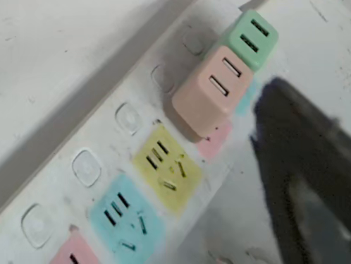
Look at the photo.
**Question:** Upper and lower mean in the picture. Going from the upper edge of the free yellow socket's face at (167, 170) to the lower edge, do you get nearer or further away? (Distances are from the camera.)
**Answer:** nearer

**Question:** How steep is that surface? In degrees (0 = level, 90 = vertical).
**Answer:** 1°

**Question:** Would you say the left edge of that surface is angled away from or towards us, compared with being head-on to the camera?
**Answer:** towards us

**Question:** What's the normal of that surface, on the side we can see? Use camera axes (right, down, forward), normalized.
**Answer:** x=0.45, y=-0.34, z=-0.83

